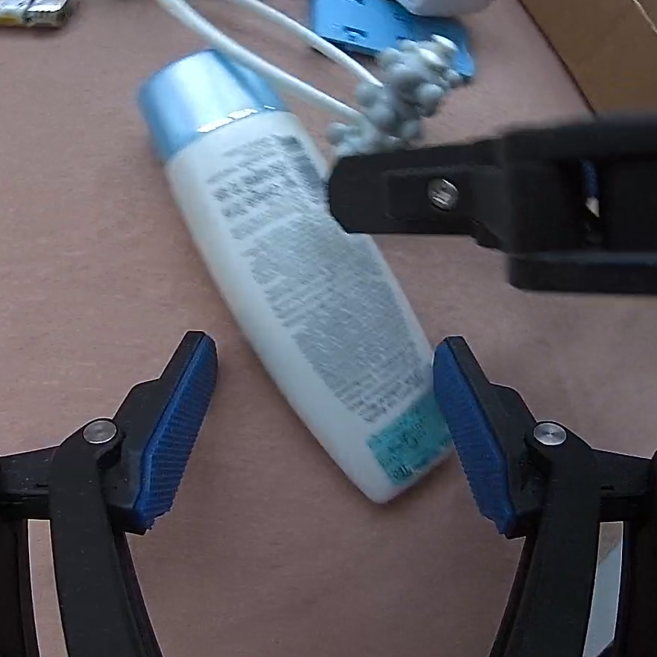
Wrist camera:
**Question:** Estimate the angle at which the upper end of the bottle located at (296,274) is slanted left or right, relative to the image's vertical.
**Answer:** Left by 29 degrees.

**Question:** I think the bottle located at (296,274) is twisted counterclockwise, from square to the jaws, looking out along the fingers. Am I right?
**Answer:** Yes.

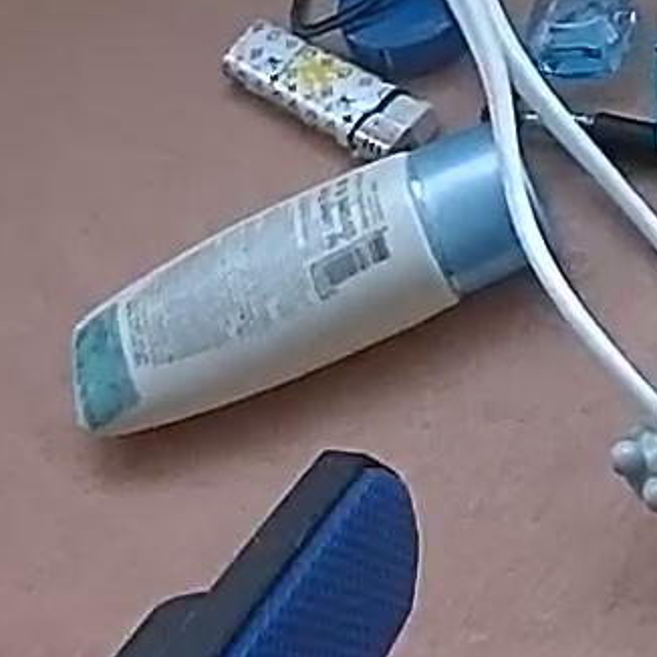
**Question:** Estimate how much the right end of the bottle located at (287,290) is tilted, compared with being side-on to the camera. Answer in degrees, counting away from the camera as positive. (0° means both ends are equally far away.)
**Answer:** -18

